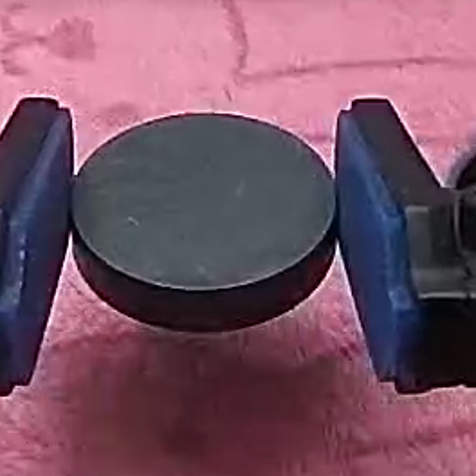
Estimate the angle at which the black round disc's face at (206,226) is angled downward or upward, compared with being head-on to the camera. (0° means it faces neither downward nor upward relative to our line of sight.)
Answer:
41 degrees up
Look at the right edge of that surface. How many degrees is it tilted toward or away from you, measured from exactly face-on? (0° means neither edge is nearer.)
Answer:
2 degrees toward
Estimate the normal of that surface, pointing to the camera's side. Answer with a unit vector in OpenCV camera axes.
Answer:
[-0.01, -0.64, -0.77]
